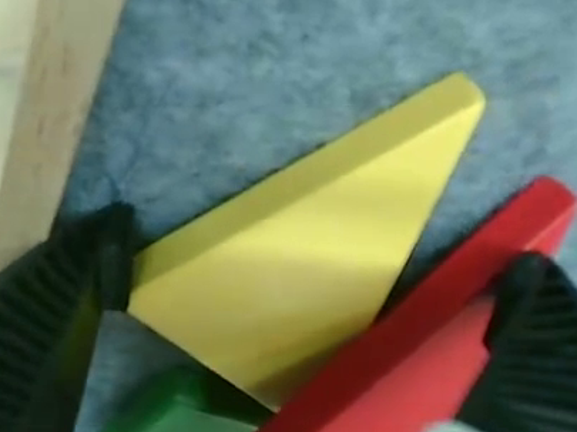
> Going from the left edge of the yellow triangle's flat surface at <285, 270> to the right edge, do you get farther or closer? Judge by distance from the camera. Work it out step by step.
Normal (right, down, forward): x=0.19, y=0.69, z=-0.70
Result: farther
